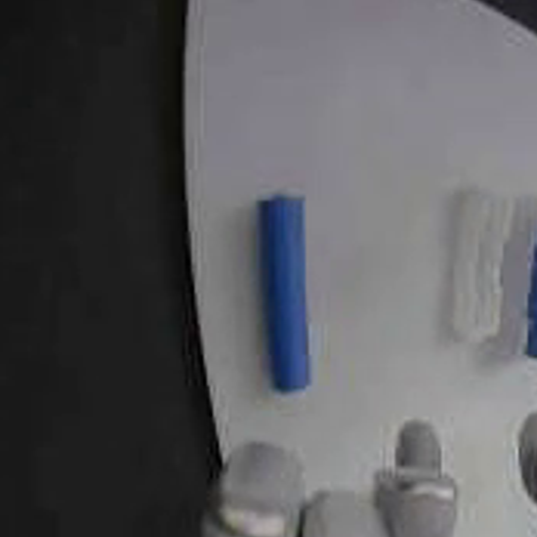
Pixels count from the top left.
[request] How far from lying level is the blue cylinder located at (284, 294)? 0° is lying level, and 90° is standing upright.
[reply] 0°
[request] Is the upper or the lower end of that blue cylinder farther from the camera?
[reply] lower
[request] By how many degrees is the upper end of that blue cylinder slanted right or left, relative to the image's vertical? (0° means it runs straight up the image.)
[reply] left by 3°
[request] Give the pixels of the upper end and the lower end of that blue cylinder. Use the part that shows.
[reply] (280, 195) and (292, 391)
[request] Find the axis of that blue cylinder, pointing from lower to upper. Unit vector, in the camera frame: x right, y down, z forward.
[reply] x=-0.09, y=-0.98, z=-0.17
